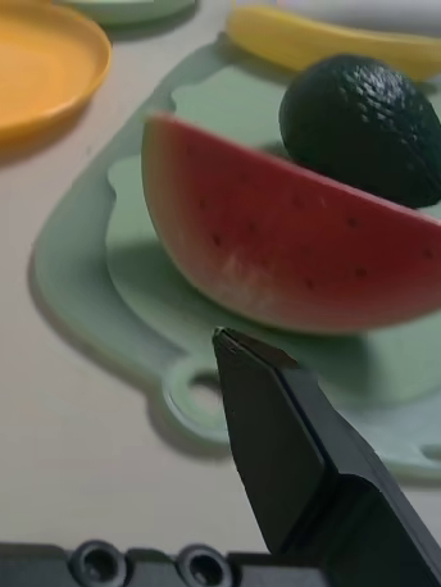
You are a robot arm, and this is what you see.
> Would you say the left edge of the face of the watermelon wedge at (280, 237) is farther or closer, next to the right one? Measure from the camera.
Farther
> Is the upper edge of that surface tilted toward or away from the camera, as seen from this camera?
Toward the camera
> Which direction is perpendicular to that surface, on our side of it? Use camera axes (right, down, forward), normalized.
(-0.28, 0.35, -0.90)
